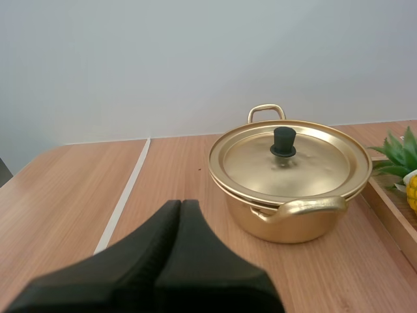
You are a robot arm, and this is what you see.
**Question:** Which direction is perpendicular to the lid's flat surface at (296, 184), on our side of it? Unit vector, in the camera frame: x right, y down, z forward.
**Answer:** [-0.13, -0.85, -0.50]

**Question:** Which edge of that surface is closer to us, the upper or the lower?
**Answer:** lower

